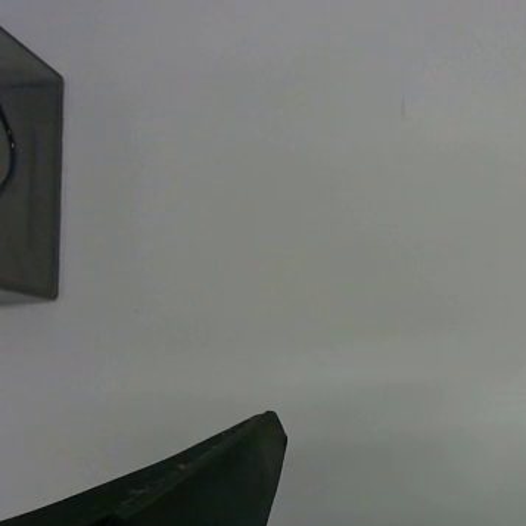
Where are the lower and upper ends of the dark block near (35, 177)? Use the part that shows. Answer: (27, 303) and (41, 42)
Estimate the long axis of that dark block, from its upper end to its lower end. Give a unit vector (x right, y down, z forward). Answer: [-0.02, 0.95, -0.30]
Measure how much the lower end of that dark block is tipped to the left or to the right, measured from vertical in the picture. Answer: left by 3 degrees
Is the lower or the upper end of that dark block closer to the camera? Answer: lower
